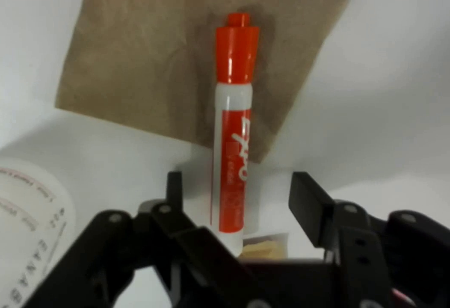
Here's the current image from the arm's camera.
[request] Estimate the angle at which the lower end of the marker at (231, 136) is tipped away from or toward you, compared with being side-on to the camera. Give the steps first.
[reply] Ends: lower (225, 254); upper (238, 12)
Axis, upper to lower (right, down, forward): (-0.04, 0.93, 0.37)
Result: away by 22°
